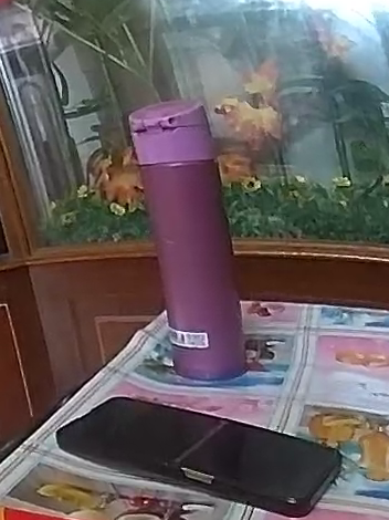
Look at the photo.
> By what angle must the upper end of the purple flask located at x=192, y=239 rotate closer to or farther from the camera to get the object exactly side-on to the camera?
Turn it farther from the camera by 7 deg.
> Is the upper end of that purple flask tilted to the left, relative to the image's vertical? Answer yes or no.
Yes.
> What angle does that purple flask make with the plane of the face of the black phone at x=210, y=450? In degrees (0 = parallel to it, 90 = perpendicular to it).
87 deg.
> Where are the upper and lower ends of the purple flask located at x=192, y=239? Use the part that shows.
x=163, y=101 and x=210, y=379
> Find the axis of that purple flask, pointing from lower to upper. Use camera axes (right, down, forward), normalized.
(-0.10, -0.98, -0.15)
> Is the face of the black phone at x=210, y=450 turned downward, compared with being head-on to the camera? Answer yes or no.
No.
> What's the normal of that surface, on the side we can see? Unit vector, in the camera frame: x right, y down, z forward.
(-0.06, -0.98, -0.20)
